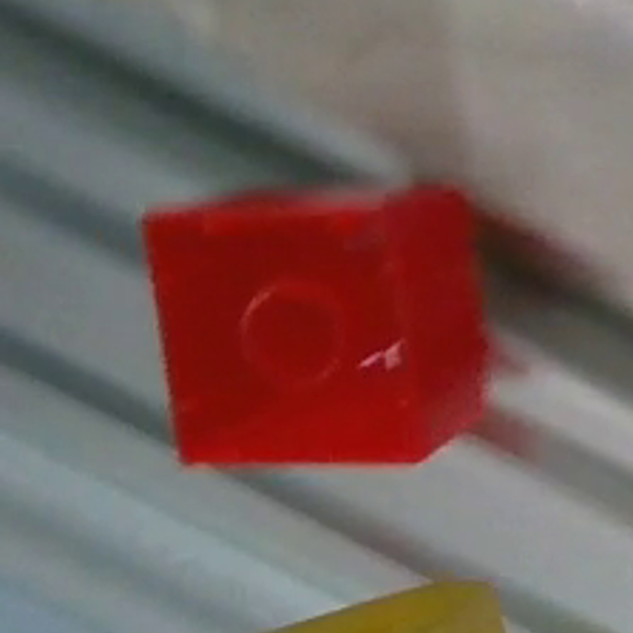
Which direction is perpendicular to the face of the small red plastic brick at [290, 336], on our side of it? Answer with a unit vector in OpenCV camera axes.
(-0.52, 0.28, -0.81)
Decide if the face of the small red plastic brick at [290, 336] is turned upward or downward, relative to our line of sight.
down
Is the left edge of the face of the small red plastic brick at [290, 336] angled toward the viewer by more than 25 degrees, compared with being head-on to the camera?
nope
